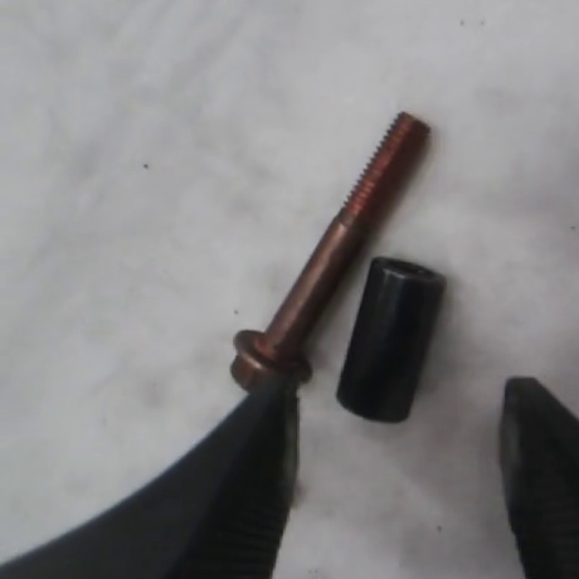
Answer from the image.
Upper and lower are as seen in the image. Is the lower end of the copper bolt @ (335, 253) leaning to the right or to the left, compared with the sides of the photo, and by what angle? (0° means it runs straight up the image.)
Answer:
to the left by 32°
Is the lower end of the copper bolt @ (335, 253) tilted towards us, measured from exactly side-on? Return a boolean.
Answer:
false
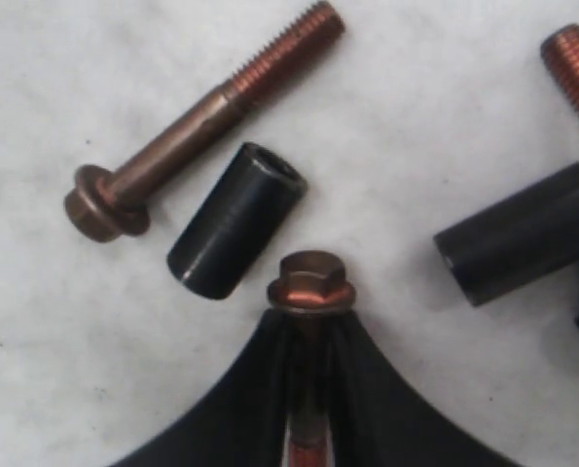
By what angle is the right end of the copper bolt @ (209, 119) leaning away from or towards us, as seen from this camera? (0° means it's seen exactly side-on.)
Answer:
towards us by 13°
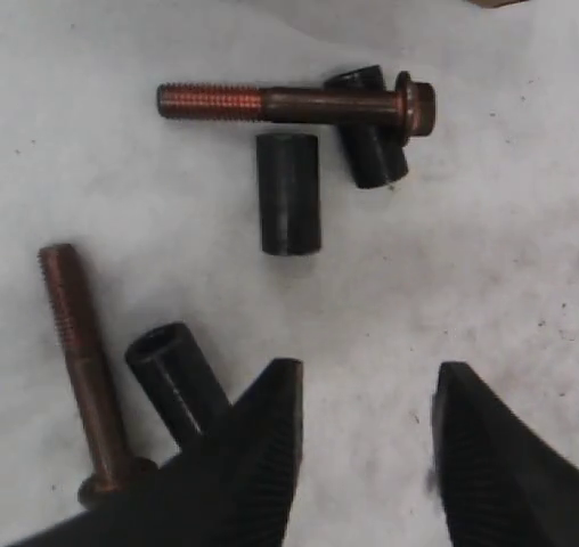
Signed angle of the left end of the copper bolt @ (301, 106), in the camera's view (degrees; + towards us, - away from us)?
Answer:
5
